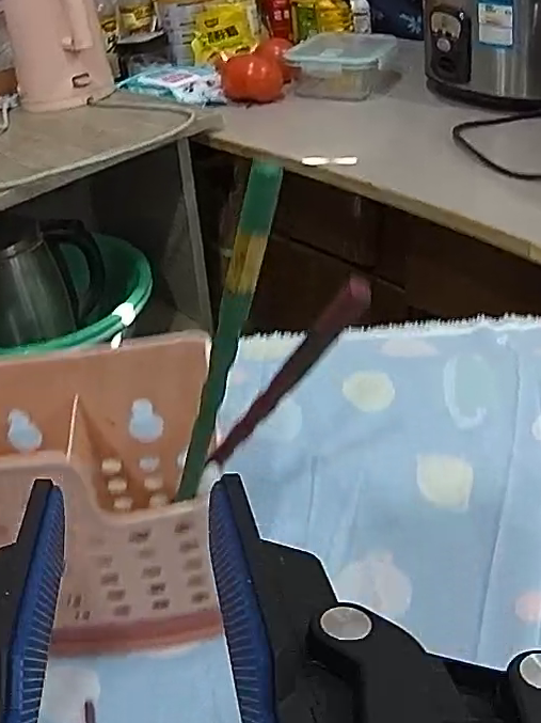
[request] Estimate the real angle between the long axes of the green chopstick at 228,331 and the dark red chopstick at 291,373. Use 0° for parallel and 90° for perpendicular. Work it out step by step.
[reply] Ends: upper 269,161; lower 183,501
Axis, lower to upper (right, down, forward): [0.23, -0.71, -0.66]
Other ends: upper 367,281; lower 212,463
Other axis, lower to upper: [0.45, -0.56, -0.69]
Result: 15 degrees
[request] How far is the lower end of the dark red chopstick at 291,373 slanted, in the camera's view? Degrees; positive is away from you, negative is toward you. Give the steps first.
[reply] Ends: lower 212,463; upper 367,281
Axis, upper to lower (right, down, forward): [-0.45, 0.56, 0.69]
Result: 45
